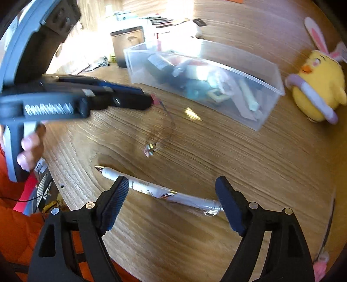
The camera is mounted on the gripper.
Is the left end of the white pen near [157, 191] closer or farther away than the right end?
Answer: farther away
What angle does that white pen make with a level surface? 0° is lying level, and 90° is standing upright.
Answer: 0 degrees
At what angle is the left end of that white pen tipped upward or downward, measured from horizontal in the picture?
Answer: upward by 19 degrees
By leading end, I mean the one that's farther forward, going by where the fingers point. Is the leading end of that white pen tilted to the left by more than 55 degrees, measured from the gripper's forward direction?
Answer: yes
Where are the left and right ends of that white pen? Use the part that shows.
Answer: [95, 164] and [222, 209]
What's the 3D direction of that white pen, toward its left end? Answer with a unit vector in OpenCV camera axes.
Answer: [-0.95, -0.24, 0.22]
